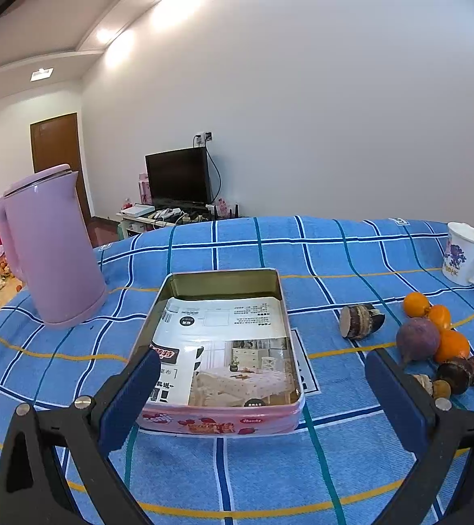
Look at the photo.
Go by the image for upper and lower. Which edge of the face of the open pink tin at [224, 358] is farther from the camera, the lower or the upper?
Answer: Upper.
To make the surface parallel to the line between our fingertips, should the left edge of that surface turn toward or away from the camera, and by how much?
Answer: Turn it toward the camera by 1 degree.
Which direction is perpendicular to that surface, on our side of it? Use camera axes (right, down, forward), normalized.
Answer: x=-0.06, y=-0.88, z=-0.46
